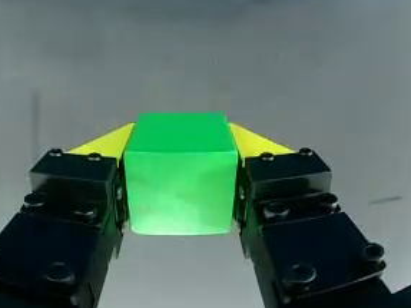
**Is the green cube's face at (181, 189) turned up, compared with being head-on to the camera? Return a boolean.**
False

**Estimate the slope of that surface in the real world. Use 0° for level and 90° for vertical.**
2°

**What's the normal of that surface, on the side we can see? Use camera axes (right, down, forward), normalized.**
(0.07, 0.47, -0.88)

